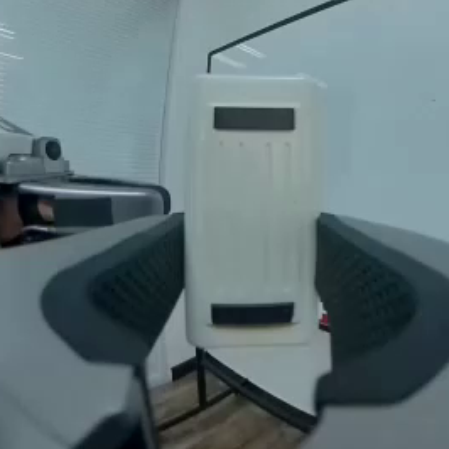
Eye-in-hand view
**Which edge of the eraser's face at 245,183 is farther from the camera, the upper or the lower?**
the lower edge

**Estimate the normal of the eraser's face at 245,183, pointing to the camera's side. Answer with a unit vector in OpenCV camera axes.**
(-0.08, 0.30, -0.95)

